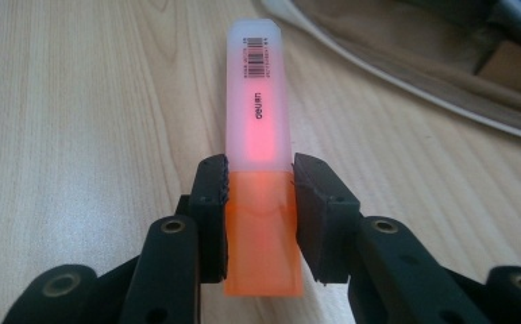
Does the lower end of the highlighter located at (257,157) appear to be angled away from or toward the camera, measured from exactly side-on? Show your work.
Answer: Ends: lower (261,295); upper (254,19)
Axis, upper to lower (right, down, forward): x=0.02, y=0.84, z=-0.54
Result: toward the camera
